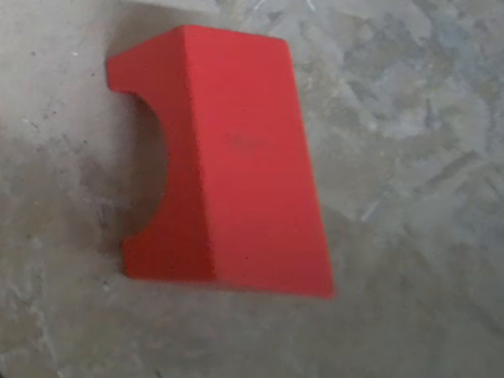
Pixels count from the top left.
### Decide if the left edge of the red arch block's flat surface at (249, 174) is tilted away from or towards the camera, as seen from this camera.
towards the camera

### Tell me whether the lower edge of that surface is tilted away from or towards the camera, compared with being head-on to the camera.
towards the camera

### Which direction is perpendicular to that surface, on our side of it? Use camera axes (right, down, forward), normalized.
x=0.70, y=-0.13, z=-0.70

